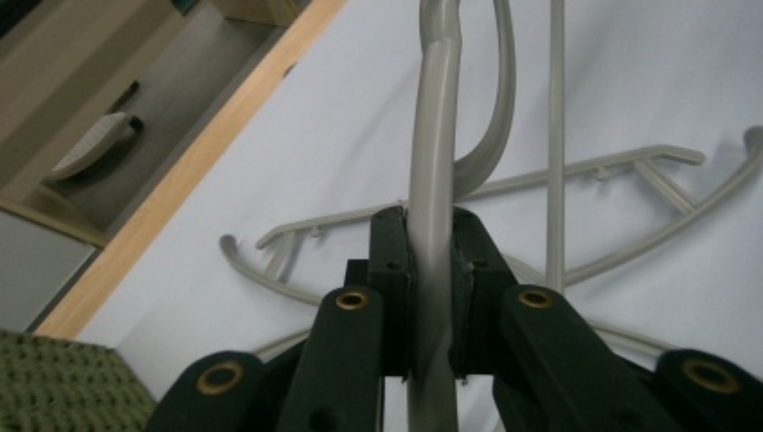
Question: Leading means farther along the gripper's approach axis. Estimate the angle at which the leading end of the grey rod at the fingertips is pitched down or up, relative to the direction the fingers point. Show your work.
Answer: Ends: upper (x=436, y=1); lower (x=429, y=431)
Axis, lower to upper (right, down, forward): (0.04, -0.98, 0.21)
Fingers: (0.00, -0.30, 0.95)
Result: 60 degrees up

